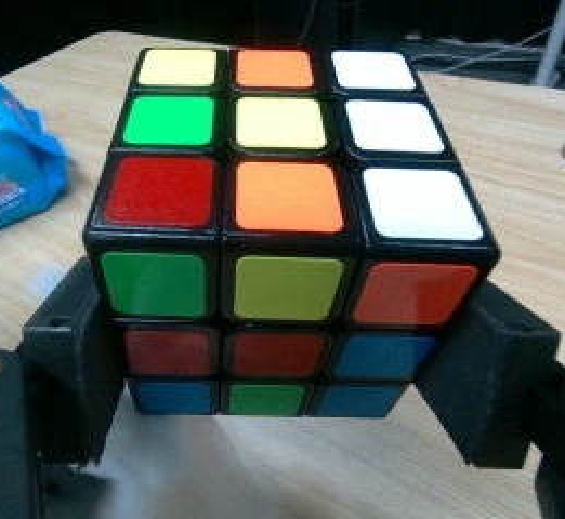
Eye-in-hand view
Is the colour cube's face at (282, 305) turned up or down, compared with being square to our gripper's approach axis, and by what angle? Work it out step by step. Normal (right, down, forward): (0.07, 0.74, -0.67)
Fingers: (-0.13, -0.31, 0.94)
Result: Down by 30 degrees
